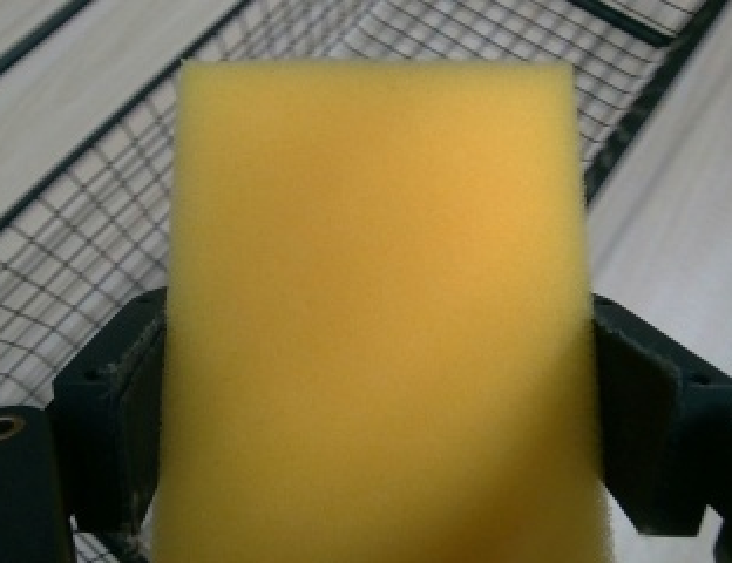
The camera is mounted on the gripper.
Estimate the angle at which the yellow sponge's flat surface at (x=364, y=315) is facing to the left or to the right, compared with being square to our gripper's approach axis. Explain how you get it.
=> Normal (right, down, forward): [0.09, -0.12, -0.99]
Fingers: [-0.08, -0.30, 0.95]
Result: 0°.
